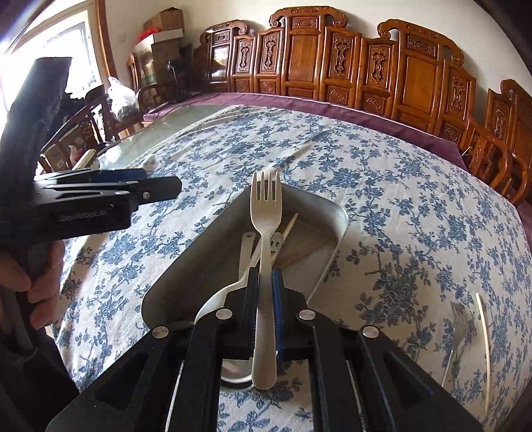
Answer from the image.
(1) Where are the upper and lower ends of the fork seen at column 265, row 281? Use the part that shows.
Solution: column 266, row 171 and column 265, row 389
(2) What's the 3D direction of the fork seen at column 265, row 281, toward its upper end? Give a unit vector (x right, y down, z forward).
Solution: [0.00, -0.71, 0.71]
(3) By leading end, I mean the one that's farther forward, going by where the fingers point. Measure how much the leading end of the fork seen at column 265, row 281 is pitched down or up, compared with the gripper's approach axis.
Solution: up by 33 deg
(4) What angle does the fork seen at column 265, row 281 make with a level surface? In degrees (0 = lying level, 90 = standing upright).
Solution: 2 deg
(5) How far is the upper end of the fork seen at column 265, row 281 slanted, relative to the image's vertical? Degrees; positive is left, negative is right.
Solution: 0
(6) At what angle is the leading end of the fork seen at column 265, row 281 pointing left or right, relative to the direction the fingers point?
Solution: 0 deg
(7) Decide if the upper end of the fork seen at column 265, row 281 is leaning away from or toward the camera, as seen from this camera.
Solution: away from the camera
